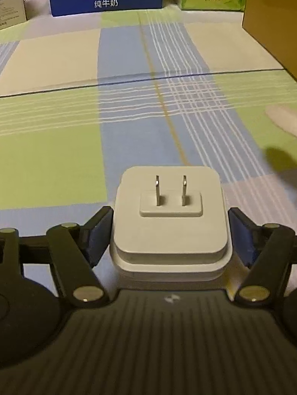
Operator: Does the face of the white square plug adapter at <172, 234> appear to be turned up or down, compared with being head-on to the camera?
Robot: up
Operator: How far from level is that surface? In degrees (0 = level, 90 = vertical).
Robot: 4 degrees
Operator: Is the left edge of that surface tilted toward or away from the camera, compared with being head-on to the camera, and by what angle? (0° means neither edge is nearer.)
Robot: 0 degrees
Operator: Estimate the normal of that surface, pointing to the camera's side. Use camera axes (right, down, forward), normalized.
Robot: (-0.07, -0.59, -0.81)
